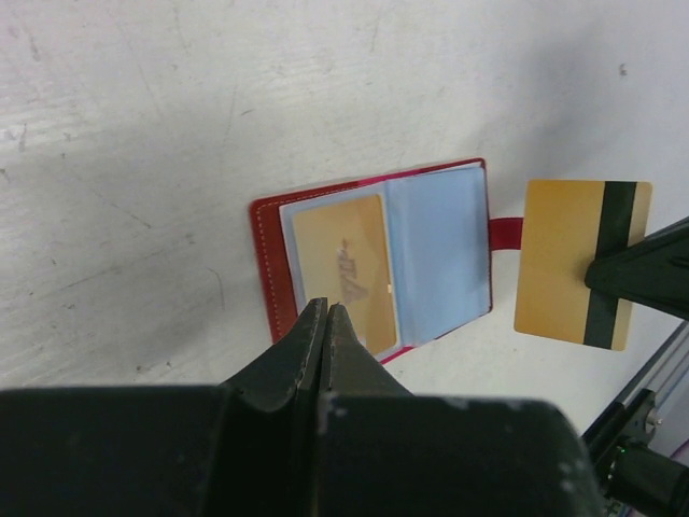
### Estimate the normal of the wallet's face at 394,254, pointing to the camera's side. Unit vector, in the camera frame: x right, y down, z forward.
[0.55, 0.12, -0.82]

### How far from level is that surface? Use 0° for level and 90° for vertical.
1 degree

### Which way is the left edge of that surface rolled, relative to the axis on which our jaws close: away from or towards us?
towards

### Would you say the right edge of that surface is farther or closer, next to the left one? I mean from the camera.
farther

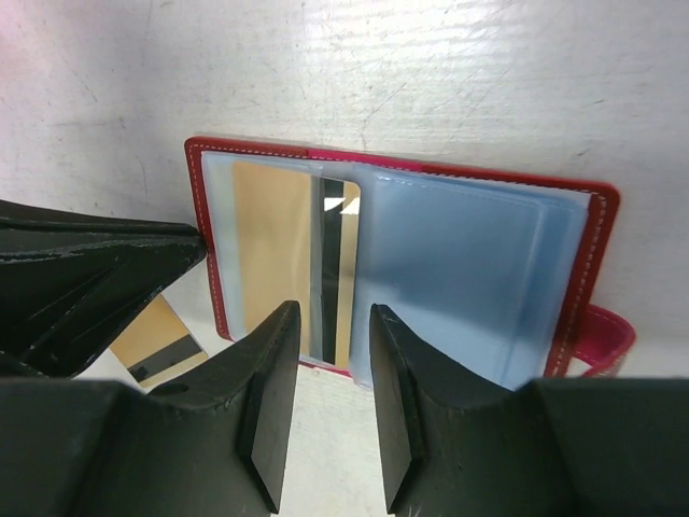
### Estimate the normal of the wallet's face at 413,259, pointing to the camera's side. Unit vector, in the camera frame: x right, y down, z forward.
[-0.41, 0.41, -0.82]

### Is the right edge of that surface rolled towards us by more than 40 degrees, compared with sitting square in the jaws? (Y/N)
N

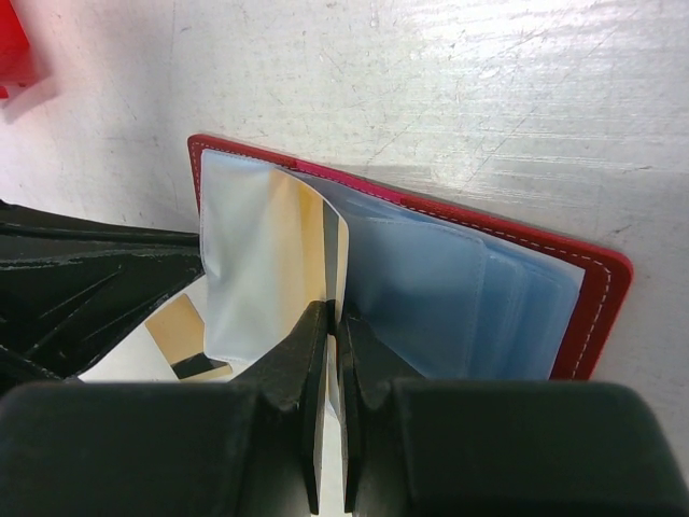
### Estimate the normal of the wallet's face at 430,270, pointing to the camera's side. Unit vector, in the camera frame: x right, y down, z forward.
[-0.58, 0.40, -0.71]

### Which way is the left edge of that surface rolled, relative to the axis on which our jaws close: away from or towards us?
away

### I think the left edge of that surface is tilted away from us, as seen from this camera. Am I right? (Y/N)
Y

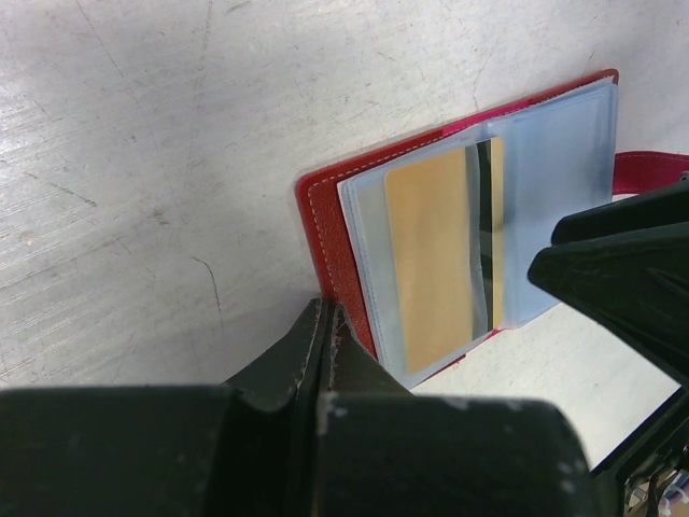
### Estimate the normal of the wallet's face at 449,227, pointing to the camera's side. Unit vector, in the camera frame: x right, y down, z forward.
[0.45, 0.27, -0.85]

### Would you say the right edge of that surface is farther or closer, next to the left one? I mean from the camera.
farther

